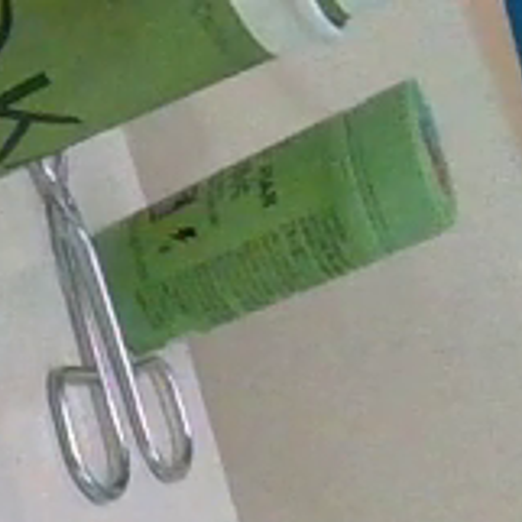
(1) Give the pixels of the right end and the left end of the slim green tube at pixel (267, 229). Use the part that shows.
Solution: (443, 155) and (111, 295)
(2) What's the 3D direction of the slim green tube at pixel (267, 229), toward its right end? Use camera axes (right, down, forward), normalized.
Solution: [0.92, -0.32, -0.23]
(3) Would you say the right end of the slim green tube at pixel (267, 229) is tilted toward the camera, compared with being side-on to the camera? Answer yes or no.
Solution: yes
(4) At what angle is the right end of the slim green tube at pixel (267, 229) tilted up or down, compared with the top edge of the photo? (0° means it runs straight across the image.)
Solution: up by 23°
